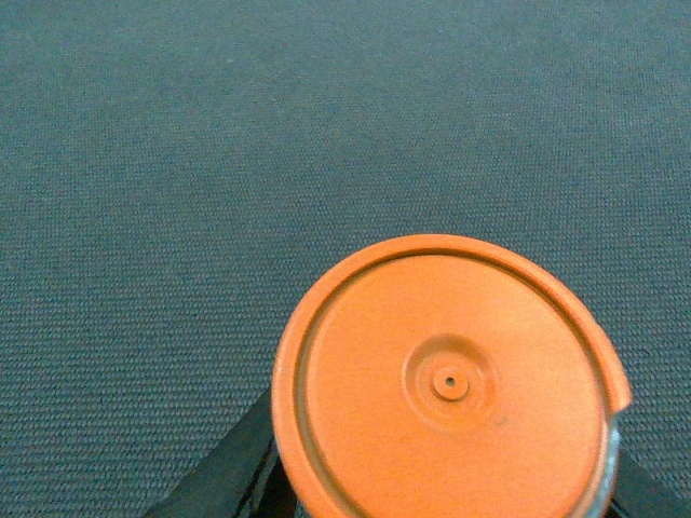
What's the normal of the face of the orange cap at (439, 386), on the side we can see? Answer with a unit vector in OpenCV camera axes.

x=-0.02, y=-0.36, z=-0.93

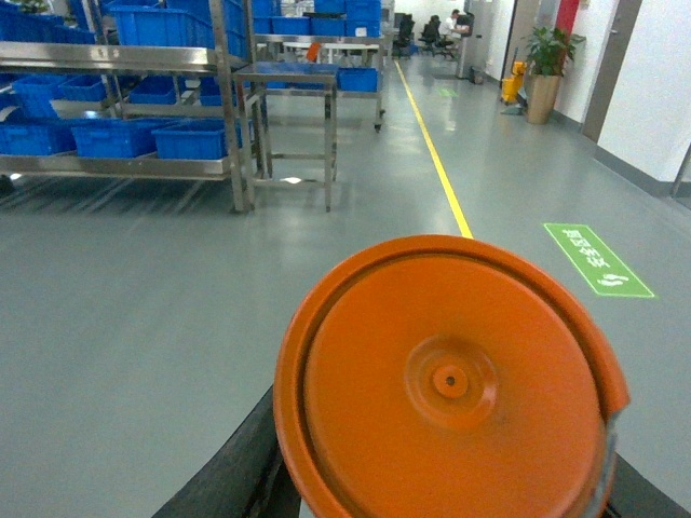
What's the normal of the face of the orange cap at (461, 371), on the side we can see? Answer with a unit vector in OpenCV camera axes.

x=-0.05, y=-0.11, z=-0.99

